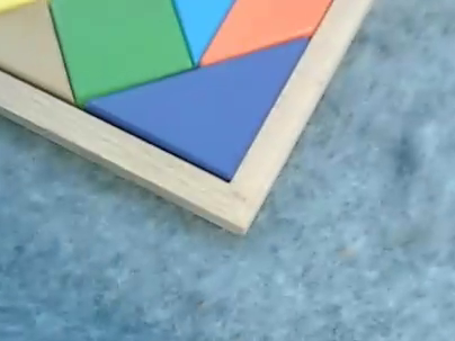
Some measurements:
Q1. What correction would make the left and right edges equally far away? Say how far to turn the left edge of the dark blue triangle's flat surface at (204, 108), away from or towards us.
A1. Turn it 2 deg towards us

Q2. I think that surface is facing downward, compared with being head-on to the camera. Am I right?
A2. Nope

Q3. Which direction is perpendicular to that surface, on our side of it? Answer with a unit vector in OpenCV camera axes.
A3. [0.01, -0.36, -0.93]

